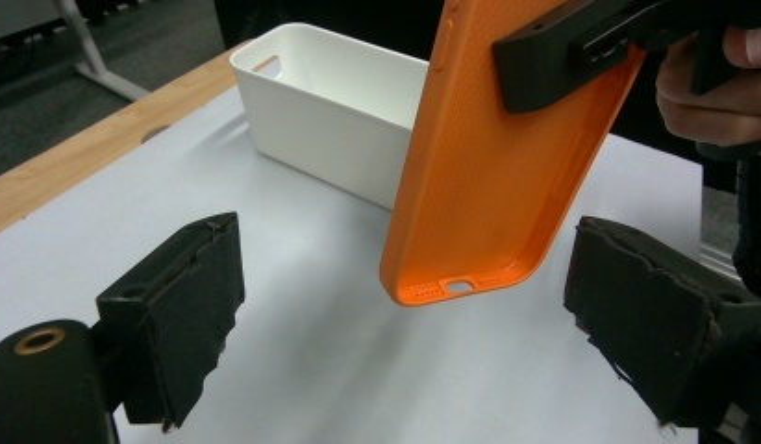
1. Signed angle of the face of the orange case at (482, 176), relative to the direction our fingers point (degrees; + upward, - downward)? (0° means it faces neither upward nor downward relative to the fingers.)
-18
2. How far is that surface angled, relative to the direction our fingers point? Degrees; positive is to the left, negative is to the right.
-27
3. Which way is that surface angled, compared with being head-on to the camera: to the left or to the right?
Right.
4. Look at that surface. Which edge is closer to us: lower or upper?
Upper.
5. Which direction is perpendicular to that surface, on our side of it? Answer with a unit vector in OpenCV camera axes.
x=0.46, y=0.53, z=-0.71
